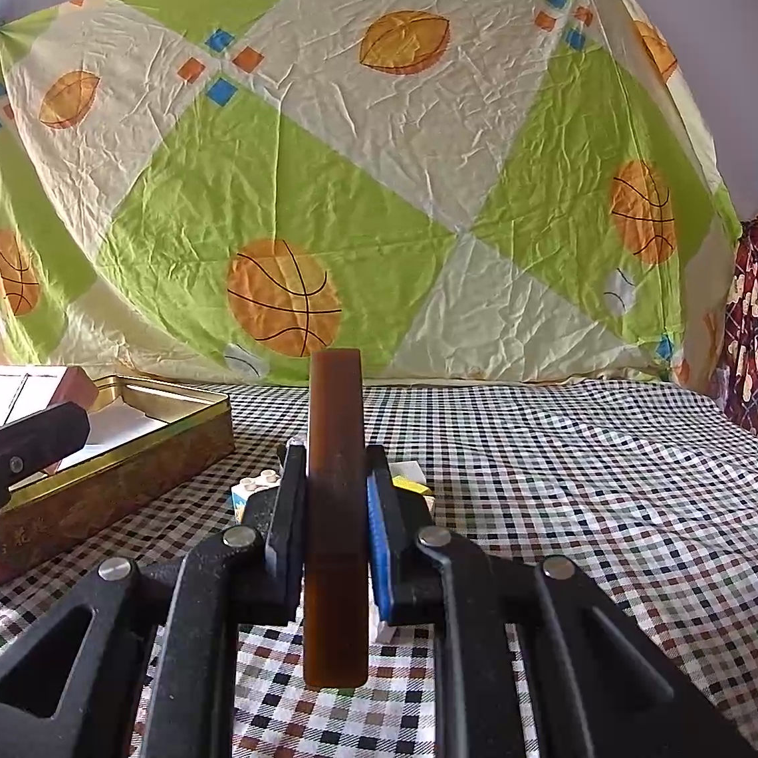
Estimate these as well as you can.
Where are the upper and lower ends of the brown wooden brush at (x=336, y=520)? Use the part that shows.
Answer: (x=336, y=349) and (x=336, y=688)
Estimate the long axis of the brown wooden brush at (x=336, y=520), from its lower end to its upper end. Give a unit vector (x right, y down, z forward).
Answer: x=-0.06, y=-0.84, z=0.54
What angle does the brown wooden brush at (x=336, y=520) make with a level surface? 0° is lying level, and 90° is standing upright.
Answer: 43 degrees
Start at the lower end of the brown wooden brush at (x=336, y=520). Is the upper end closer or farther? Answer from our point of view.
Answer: farther
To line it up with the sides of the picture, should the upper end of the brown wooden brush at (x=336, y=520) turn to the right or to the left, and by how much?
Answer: 0 degrees
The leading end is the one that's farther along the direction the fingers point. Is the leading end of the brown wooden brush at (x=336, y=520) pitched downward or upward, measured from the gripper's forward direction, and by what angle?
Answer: 39 degrees upward
